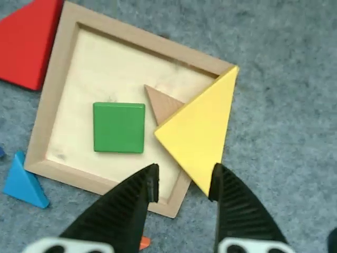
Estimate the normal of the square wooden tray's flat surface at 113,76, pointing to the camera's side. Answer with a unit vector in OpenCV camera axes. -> (-0.03, 0.22, -0.98)
